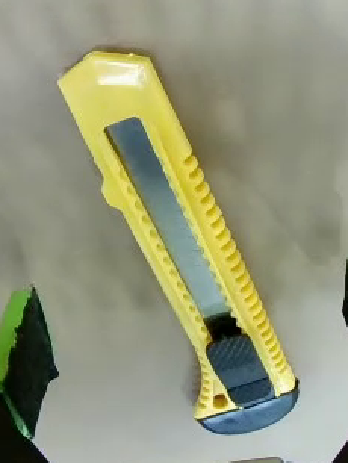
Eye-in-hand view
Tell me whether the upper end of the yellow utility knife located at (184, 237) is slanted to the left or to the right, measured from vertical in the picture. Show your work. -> Ends: upper (98, 49); lower (272, 423)
Result: to the left
